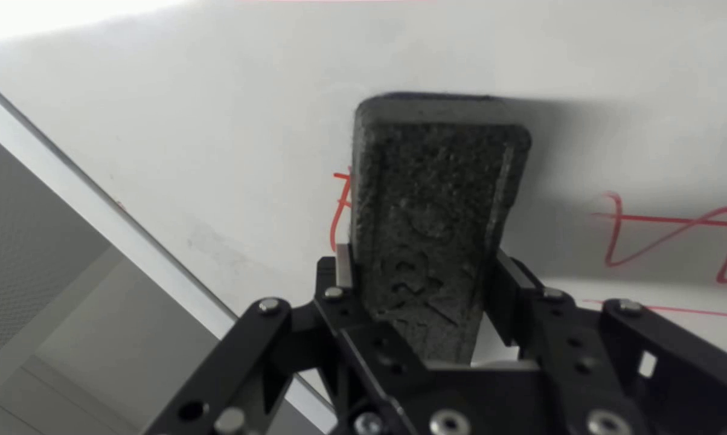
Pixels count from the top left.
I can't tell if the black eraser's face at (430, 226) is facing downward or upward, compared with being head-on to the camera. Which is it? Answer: down
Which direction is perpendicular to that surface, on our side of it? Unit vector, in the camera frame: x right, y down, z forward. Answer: [0.03, 0.44, -0.90]
